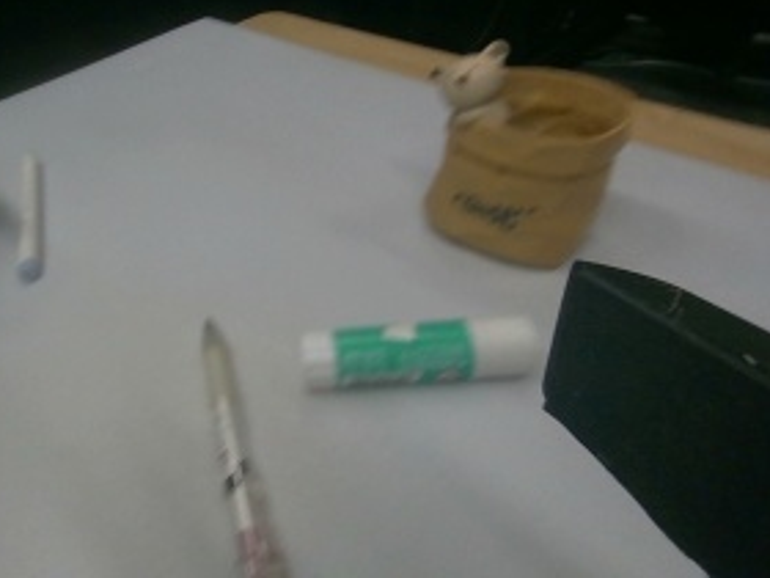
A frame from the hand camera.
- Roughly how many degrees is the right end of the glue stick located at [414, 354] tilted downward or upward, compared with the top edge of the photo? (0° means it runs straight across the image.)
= 4° upward
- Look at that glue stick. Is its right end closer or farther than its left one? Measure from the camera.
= farther
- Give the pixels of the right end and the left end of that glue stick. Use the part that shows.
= [539, 345] and [303, 361]
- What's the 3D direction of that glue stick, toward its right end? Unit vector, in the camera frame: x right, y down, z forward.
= x=0.98, y=-0.09, z=0.18
